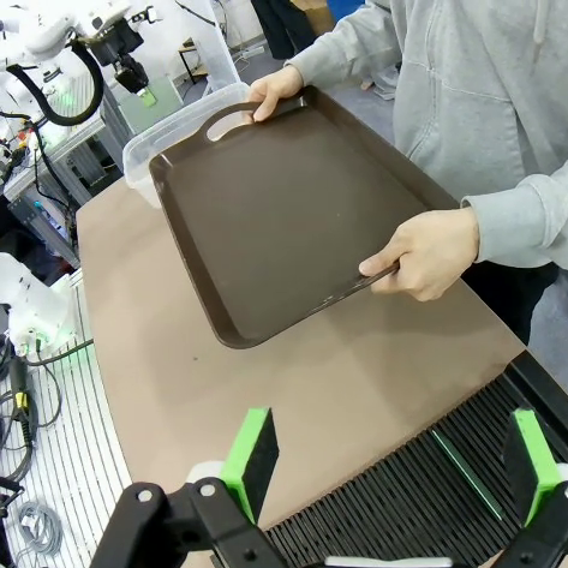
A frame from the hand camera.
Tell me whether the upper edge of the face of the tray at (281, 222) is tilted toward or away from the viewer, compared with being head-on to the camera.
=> Away
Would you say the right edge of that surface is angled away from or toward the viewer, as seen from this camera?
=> Toward
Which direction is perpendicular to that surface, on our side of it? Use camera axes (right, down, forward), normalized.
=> x=-0.19, y=-0.56, z=-0.81
